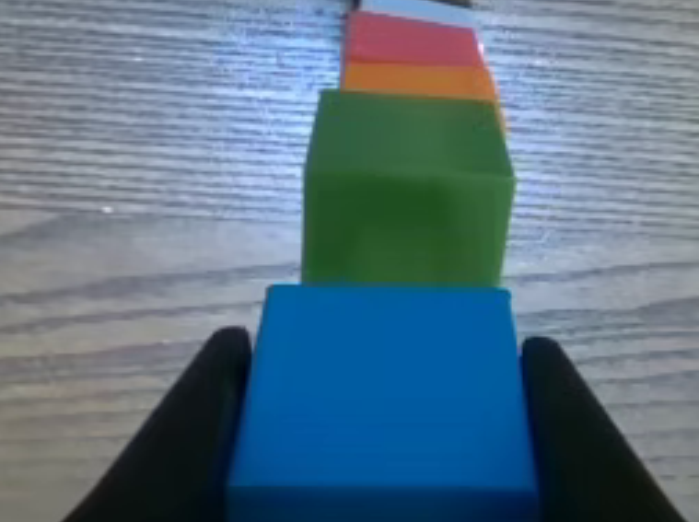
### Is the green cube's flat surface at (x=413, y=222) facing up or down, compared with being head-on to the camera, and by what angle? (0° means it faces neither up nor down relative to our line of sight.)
30 deg down.

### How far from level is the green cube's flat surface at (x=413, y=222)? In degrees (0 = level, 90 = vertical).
3 deg.

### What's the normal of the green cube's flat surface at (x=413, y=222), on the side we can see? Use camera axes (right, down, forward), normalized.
[-0.07, 0.53, -0.85]

